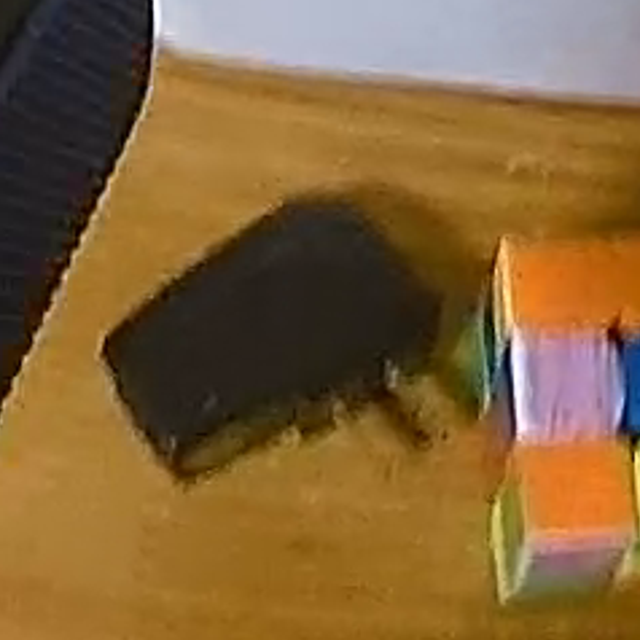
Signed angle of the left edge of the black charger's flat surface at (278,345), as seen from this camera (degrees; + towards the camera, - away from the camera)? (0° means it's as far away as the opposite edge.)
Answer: -2
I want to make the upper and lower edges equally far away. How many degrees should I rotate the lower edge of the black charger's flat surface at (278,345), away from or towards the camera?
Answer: turn it 15 degrees away from the camera
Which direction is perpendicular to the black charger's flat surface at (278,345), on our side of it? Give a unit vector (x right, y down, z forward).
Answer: x=-0.01, y=-0.28, z=-0.96
